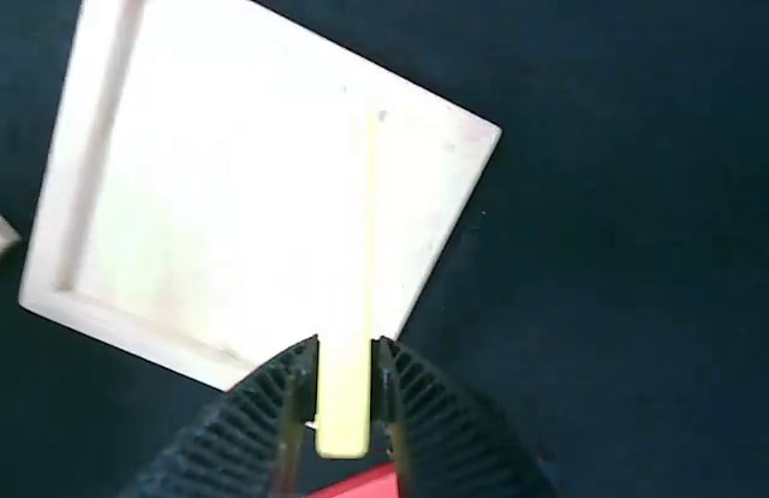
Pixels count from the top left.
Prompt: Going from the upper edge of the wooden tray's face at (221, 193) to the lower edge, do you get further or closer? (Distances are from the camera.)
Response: Further

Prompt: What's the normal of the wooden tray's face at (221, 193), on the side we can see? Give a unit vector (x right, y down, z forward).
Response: (0.01, 0.28, -0.96)

